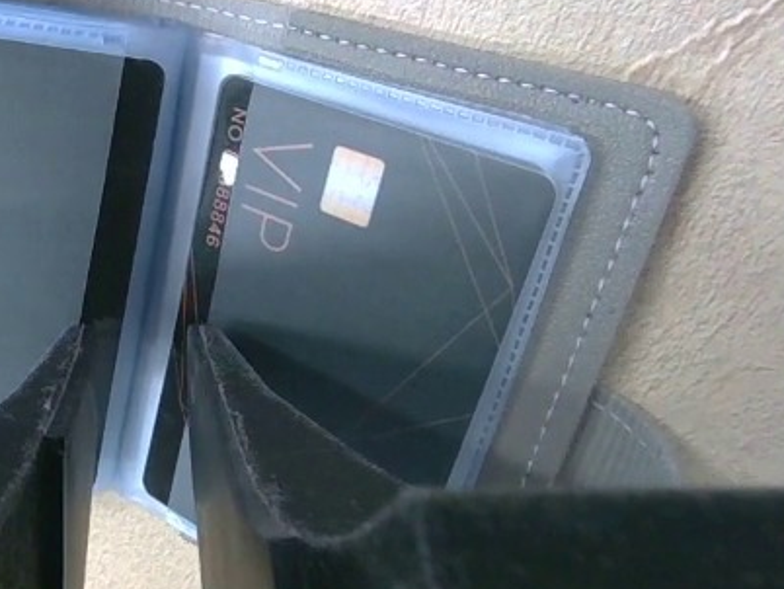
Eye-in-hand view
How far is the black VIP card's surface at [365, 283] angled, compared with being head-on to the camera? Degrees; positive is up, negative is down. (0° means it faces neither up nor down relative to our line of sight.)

-15

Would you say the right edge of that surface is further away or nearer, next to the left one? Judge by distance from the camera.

nearer

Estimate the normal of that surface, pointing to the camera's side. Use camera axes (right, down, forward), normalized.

[-0.25, 0.26, -0.93]

